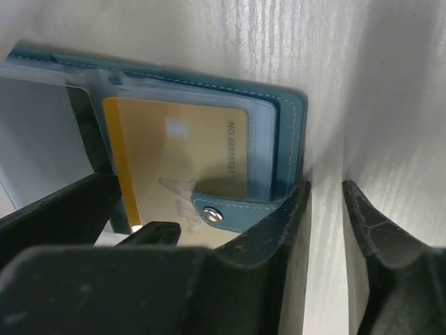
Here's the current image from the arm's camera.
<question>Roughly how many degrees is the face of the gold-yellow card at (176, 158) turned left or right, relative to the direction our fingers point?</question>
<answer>5° left</answer>
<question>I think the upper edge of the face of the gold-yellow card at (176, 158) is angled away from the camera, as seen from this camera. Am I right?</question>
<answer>no</answer>
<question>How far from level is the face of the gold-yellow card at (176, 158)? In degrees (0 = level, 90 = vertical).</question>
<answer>8°</answer>
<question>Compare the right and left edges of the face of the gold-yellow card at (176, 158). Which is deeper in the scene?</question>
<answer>left</answer>
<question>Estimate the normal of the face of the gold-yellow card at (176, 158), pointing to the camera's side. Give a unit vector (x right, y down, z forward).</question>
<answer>x=-0.33, y=0.50, z=-0.80</answer>
